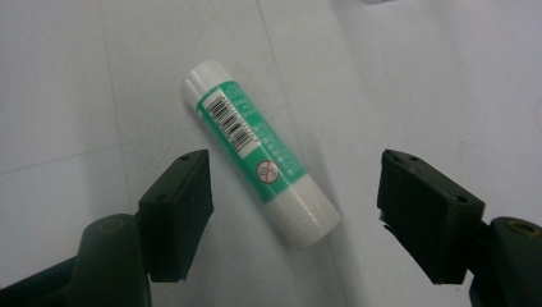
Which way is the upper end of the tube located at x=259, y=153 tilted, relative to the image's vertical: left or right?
Left

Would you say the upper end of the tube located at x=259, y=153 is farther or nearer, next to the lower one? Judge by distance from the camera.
Farther

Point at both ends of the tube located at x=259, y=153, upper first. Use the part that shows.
x=196, y=65 and x=321, y=239

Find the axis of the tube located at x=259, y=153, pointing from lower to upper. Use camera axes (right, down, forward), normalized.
(-0.58, -0.81, 0.11)

